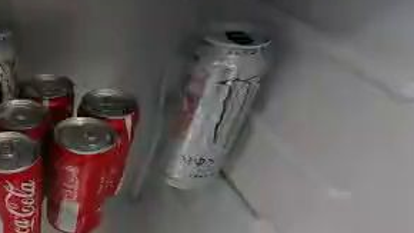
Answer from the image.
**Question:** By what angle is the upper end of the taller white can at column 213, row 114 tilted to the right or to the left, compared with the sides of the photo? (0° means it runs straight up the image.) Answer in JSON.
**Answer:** {"direction": "right", "degrees": 22}

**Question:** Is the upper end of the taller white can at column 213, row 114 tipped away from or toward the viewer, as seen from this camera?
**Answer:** Toward.

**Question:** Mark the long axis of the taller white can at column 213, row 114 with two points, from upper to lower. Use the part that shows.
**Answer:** column 248, row 26 and column 182, row 189

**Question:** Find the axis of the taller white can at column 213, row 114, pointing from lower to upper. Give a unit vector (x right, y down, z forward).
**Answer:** [0.26, -0.86, -0.43]

